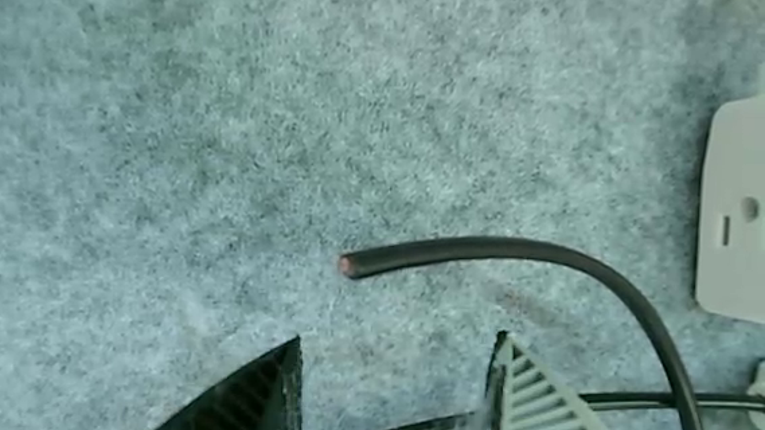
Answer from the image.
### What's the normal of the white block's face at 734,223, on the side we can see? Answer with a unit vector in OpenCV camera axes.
x=-0.97, y=0.02, z=-0.25

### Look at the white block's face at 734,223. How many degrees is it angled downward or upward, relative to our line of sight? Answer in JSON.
{"direction": "down", "degrees": 1}

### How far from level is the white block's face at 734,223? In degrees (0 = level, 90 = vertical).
86°

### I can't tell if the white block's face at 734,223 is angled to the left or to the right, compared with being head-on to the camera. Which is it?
left

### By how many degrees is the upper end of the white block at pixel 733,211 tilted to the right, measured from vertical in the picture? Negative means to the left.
0

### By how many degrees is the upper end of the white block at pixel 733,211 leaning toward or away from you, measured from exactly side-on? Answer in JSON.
{"direction": "away", "degrees": 1}

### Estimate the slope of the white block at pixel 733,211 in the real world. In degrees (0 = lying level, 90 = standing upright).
4°

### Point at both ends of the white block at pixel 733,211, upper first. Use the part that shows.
732,99 and 732,320

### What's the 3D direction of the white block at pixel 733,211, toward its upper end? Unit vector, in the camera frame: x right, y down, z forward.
x=-0.03, y=-1.00, z=0.04

